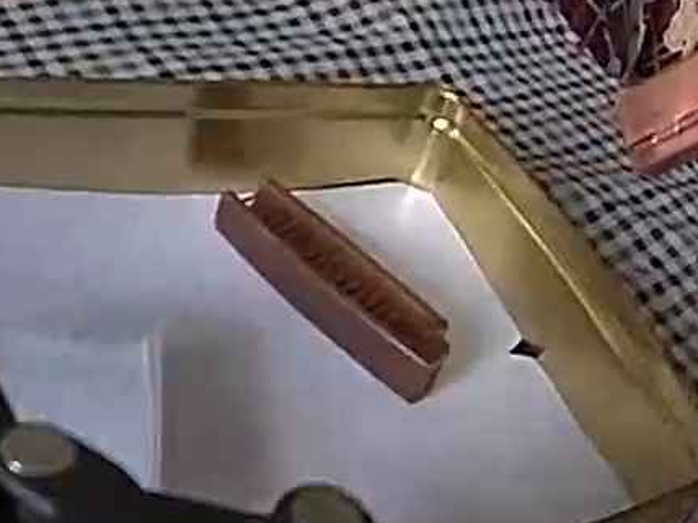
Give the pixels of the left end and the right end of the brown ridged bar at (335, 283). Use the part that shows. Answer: (224, 191) and (443, 377)
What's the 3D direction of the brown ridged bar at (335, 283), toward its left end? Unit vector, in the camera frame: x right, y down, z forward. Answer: (-0.73, -0.55, 0.41)
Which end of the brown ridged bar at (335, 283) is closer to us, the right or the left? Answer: the right end
